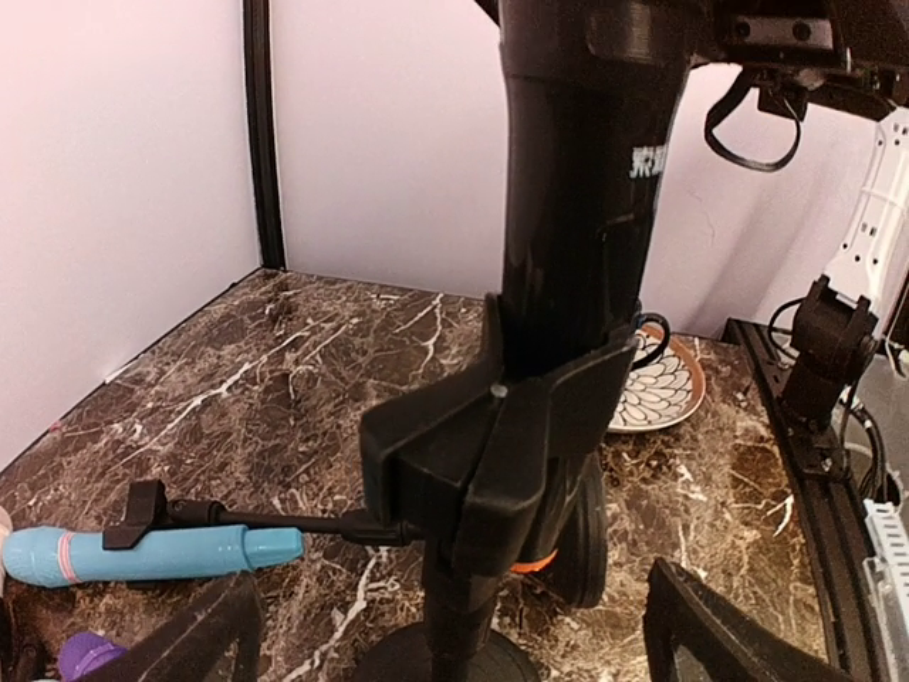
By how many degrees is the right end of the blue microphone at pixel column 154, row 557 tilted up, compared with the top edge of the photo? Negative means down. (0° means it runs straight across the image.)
2
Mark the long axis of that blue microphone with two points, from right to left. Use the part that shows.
column 303, row 544 and column 2, row 558
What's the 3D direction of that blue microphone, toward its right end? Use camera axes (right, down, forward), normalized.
[0.96, -0.12, 0.24]
